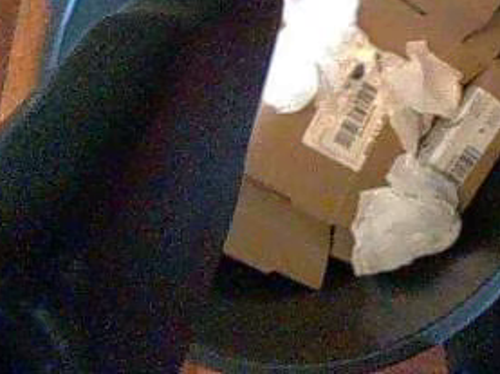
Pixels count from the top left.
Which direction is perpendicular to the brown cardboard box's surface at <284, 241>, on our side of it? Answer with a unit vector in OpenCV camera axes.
(0.47, -0.61, -0.64)

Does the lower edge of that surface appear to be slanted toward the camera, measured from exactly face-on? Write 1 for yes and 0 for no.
1

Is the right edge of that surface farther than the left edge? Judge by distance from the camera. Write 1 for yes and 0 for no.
1

